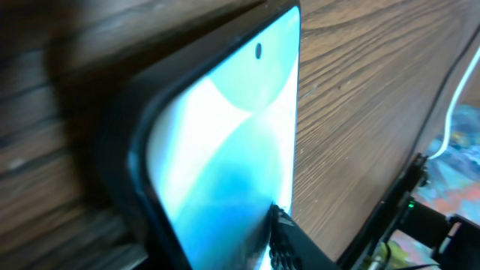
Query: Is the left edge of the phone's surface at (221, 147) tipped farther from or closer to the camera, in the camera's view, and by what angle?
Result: closer by 52 degrees
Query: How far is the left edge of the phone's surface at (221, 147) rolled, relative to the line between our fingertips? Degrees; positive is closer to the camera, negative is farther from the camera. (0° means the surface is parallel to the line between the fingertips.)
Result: 54
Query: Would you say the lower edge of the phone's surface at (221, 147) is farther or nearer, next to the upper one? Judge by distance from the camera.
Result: farther
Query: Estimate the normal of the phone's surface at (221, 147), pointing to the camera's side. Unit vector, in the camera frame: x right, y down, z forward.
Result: x=0.80, y=0.22, z=-0.55
